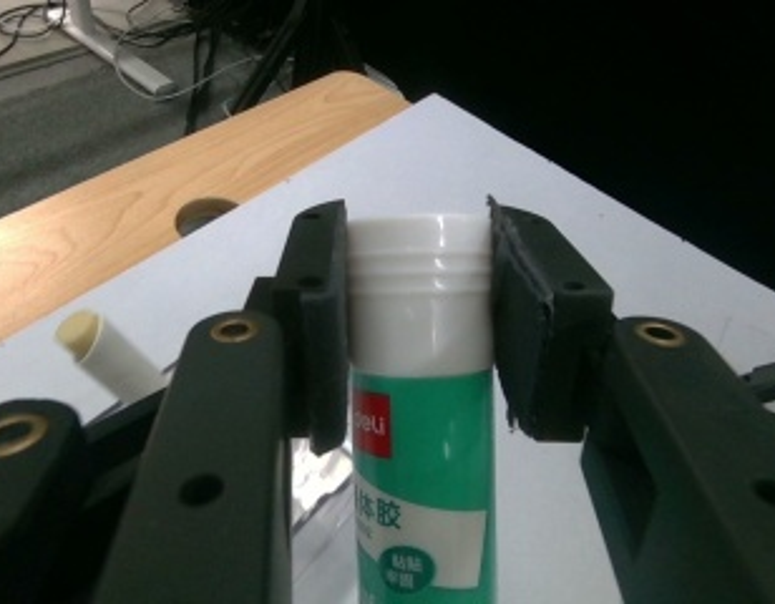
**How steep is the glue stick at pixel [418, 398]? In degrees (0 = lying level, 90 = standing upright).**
41 degrees

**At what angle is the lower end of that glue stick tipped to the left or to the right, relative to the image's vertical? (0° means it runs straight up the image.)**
to the right by 1 degree

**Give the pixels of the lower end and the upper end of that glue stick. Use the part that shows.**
[423, 603] and [413, 215]

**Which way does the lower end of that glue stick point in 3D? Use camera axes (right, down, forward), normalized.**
x=0.03, y=1.00, z=0.00

